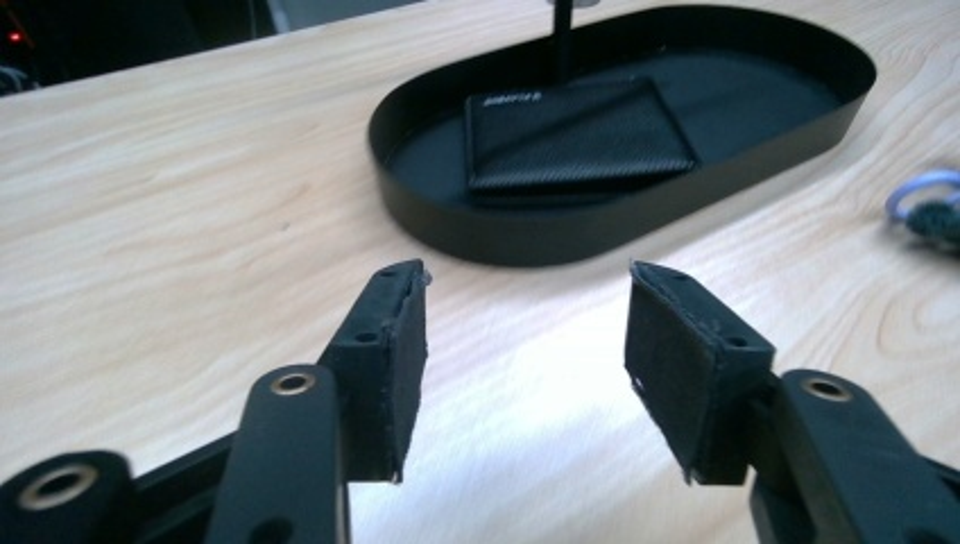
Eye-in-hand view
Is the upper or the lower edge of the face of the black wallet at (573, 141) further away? upper
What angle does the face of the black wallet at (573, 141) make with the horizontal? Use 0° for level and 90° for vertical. 3 degrees
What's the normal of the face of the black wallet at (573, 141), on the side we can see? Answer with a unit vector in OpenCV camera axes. [-0.10, -0.68, -0.73]
